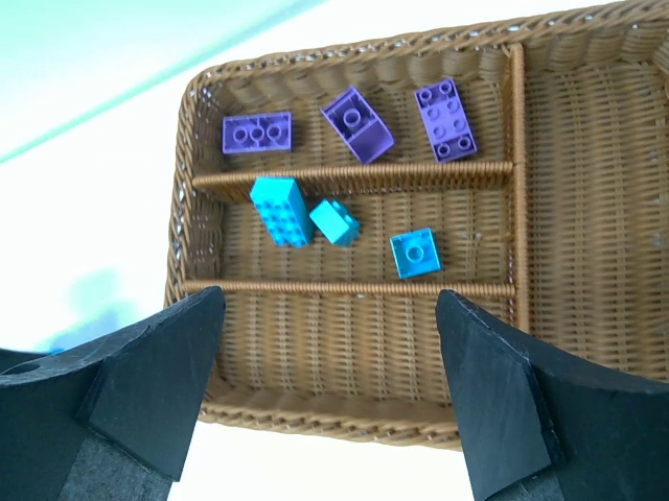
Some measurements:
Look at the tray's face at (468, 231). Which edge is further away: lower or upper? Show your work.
Normal (right, down, forward): (-0.29, -0.11, -0.95)
Result: Upper
